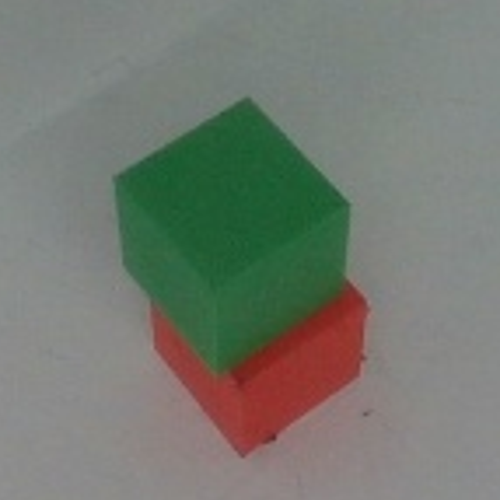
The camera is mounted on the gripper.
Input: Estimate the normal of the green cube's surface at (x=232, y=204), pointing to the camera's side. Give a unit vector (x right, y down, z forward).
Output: (-0.04, -0.48, -0.88)
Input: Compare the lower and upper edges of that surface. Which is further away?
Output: Upper.
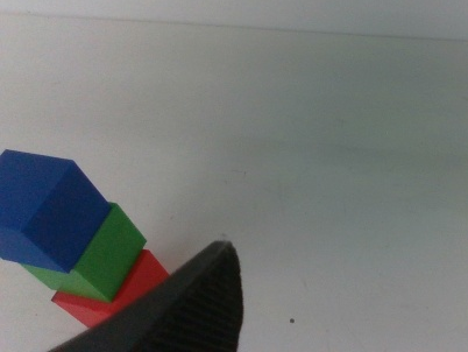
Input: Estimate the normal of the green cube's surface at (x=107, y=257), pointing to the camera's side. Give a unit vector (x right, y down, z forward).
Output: (0.84, 0.14, -0.52)
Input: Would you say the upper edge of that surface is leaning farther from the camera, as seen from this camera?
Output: No.
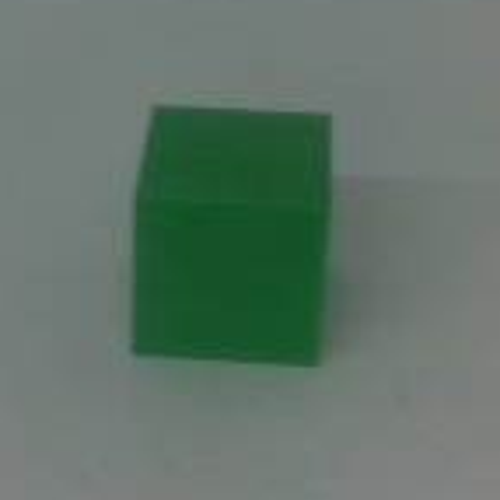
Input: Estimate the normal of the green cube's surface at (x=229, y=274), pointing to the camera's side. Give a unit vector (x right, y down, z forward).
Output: (-0.05, 0.58, -0.81)
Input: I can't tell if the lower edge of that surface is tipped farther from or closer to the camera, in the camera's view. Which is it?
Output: Farther.
